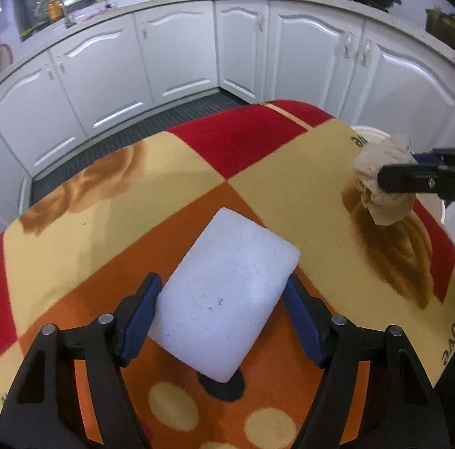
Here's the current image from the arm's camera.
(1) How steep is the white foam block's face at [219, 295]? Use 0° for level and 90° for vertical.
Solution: 5°.
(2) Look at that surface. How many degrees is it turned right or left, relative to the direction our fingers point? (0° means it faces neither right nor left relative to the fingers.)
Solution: Left by 1°.
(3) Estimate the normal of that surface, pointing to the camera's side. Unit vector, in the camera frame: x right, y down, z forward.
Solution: [0.03, -0.44, -0.90]
